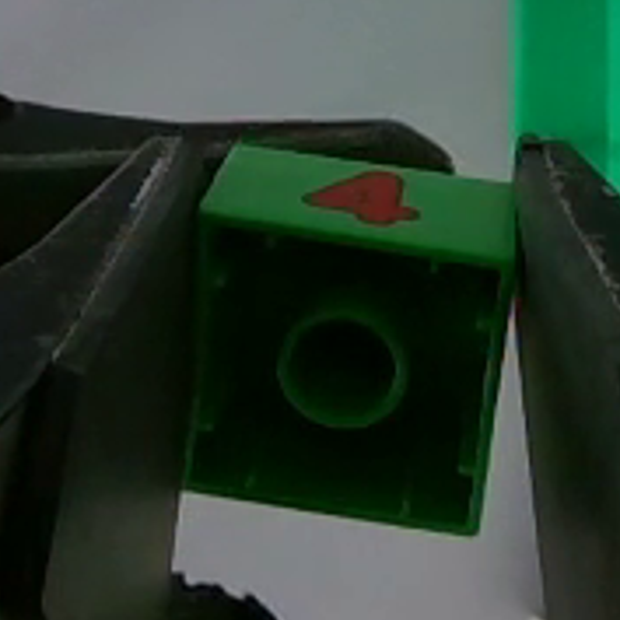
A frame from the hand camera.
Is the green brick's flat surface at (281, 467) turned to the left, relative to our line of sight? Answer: yes
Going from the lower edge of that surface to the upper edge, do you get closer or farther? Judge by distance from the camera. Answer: closer
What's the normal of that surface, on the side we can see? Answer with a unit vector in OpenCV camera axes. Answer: (-0.12, 0.38, -0.92)
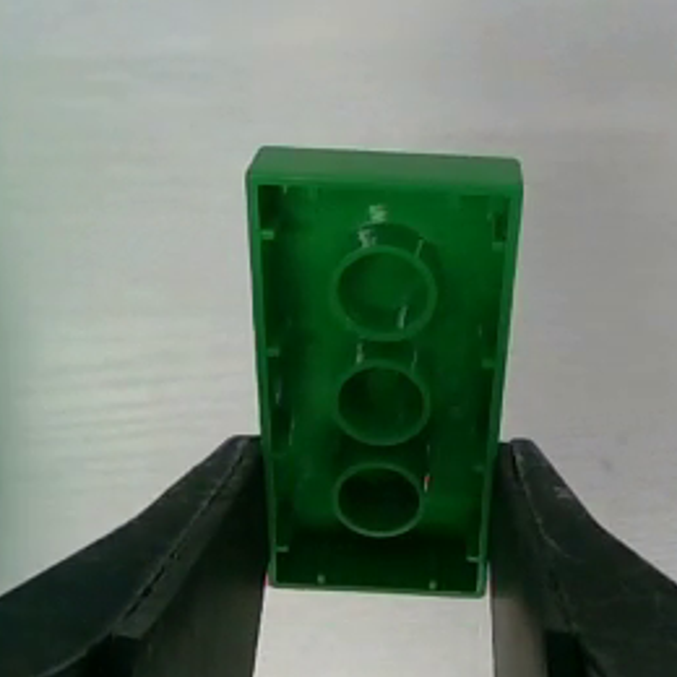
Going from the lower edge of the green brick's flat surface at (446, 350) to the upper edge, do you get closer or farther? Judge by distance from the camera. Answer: closer
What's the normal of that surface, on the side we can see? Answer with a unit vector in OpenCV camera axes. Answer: (-0.12, 0.48, -0.87)
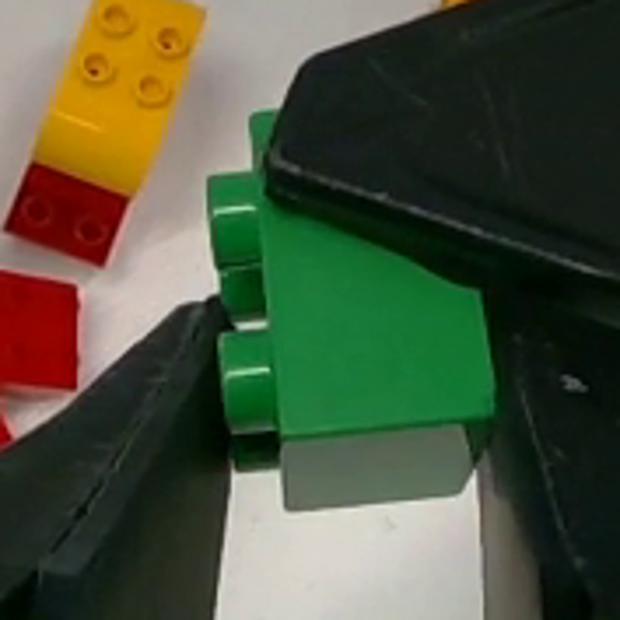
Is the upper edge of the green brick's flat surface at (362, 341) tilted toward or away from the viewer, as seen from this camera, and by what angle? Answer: 5° away from the viewer
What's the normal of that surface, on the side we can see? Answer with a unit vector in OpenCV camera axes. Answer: (-0.17, -0.12, -0.98)
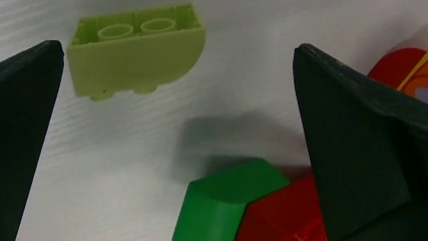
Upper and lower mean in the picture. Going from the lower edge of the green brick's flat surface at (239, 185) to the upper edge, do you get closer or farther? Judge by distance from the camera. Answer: farther
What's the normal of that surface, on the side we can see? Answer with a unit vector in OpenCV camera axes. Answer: (0.24, -0.85, -0.47)
